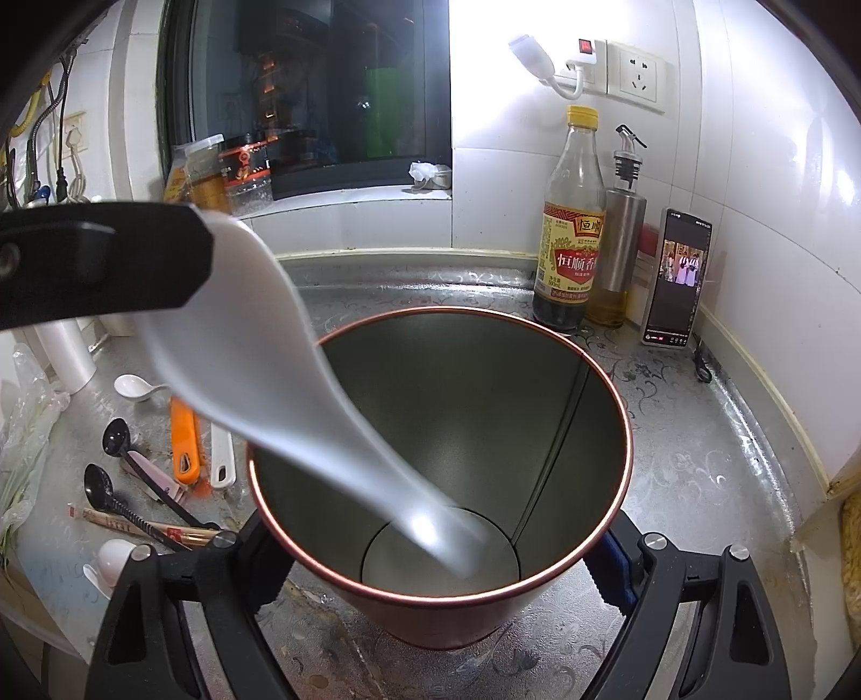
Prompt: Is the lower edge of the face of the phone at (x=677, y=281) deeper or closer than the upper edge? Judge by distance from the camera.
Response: Deeper.

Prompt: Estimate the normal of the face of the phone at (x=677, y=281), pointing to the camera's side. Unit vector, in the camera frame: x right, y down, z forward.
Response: [-0.12, 0.44, -0.89]

